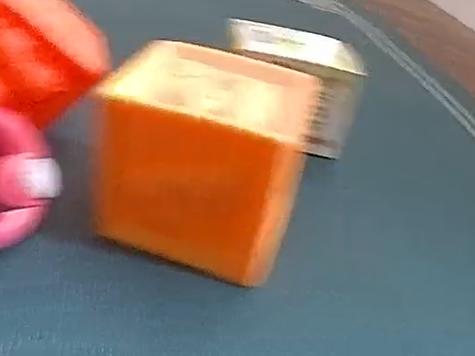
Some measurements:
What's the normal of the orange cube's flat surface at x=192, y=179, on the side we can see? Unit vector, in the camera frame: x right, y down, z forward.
x=-0.23, y=0.43, z=-0.87
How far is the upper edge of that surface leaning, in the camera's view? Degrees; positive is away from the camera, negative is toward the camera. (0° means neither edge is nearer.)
-27
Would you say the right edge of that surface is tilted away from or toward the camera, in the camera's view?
Toward the camera.
